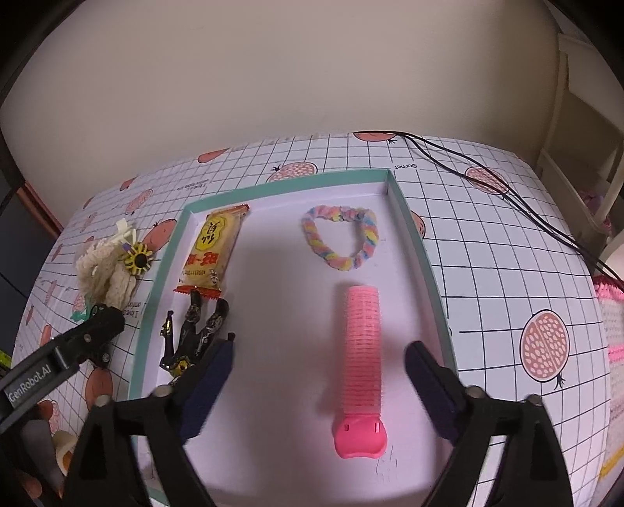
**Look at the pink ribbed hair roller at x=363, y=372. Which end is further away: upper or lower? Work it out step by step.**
Ends: upper x=364, y=285; lower x=357, y=458
Axis, lower to upper (right, down, forward): [0.11, -0.77, 0.63]
Result: The upper end

